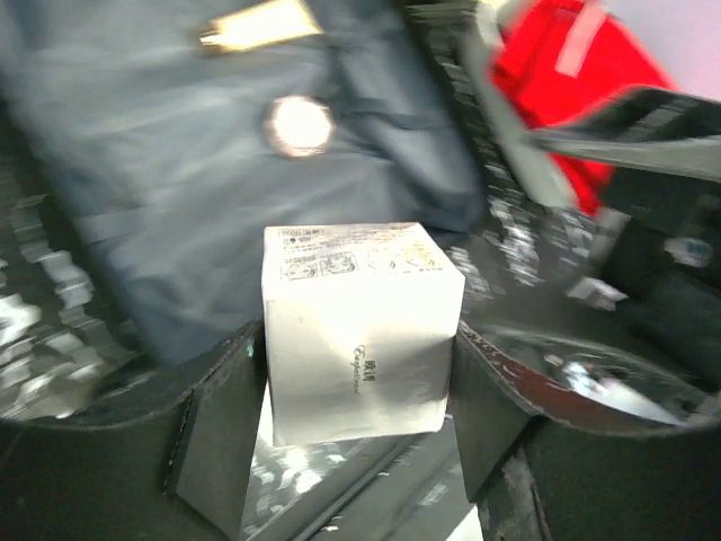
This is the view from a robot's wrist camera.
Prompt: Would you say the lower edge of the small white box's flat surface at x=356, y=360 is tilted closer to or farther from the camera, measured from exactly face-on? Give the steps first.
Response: Normal (right, down, forward): x=0.13, y=0.41, z=-0.90
Result: farther

